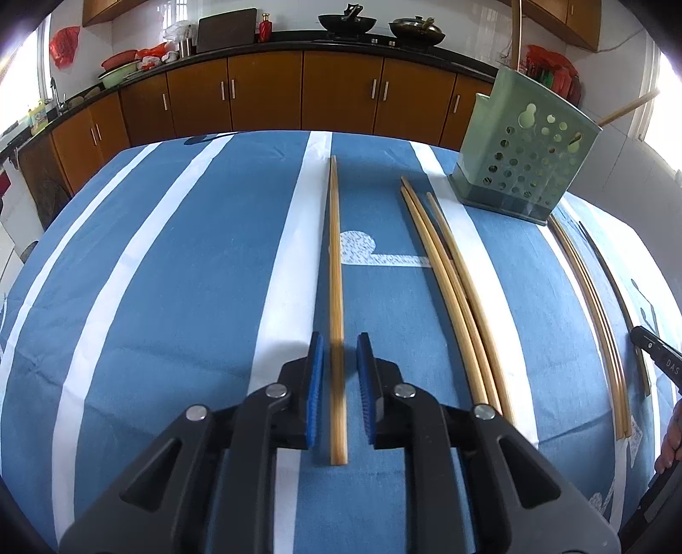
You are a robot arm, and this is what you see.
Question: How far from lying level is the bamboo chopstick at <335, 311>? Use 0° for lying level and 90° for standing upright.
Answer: 0°

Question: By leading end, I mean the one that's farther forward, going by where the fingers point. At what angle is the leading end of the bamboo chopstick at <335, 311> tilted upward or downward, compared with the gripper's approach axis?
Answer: up by 36°

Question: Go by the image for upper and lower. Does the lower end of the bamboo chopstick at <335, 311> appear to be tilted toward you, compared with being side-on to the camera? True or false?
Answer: true

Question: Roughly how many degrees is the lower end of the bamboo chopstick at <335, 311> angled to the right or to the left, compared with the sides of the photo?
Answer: right by 1°

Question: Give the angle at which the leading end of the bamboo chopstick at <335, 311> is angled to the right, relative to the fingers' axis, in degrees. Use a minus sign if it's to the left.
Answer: -2

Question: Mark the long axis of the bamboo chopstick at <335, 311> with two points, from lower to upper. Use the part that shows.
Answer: <340, 465> and <333, 156>

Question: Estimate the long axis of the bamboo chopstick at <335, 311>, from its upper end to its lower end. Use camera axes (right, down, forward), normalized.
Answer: x=0.03, y=0.78, z=-0.62

